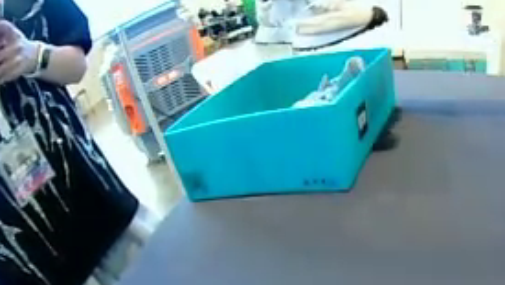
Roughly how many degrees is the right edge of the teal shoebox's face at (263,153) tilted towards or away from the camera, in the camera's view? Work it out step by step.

Normal (right, down, forward): [-0.42, 0.48, -0.77]
Result: 27 deg towards

